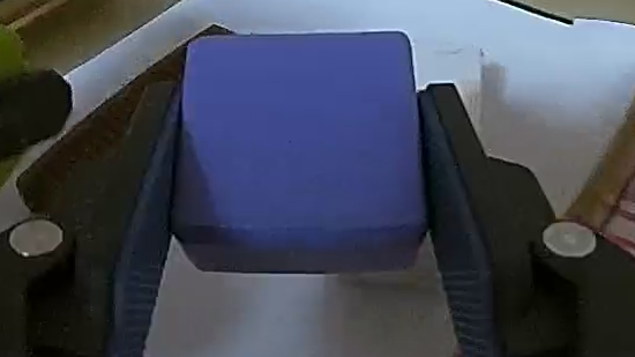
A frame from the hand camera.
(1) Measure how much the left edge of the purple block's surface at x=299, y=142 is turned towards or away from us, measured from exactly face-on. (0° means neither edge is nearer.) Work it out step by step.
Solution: Normal (right, down, forward): [-0.02, -0.34, -0.94]
Result: Away from us by 2°
